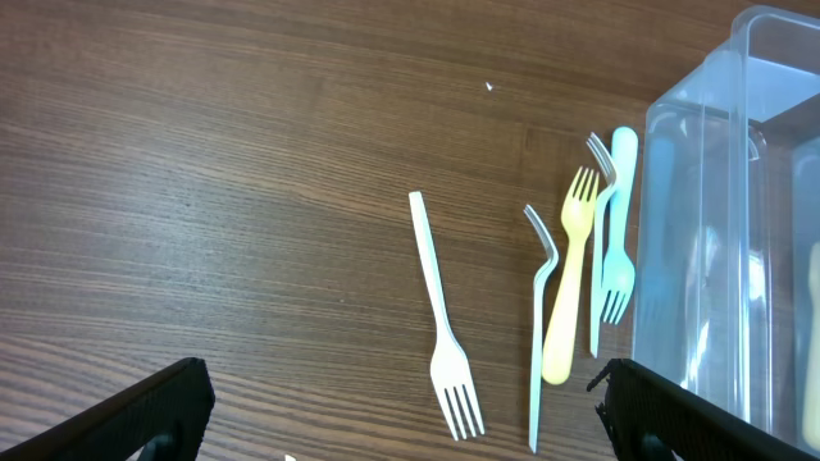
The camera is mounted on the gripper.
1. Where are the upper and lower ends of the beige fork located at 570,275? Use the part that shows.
586,168 and 554,384
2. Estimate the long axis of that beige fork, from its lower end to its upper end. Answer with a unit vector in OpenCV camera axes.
(0.24, -0.93, 0.26)
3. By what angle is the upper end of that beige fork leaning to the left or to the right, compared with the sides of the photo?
8° right
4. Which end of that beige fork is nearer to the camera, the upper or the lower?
Lower
